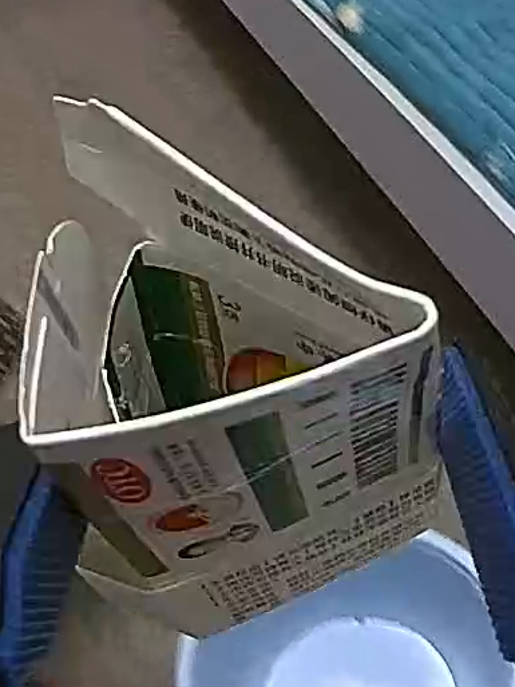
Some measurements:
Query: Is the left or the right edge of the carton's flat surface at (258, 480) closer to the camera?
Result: Left
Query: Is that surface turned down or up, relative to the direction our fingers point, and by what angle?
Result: 20° down
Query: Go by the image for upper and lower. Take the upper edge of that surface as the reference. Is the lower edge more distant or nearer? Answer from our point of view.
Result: More distant
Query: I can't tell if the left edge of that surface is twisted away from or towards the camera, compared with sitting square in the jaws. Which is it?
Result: Towards
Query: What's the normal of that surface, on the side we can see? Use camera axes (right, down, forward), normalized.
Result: (0.35, 0.69, -0.63)
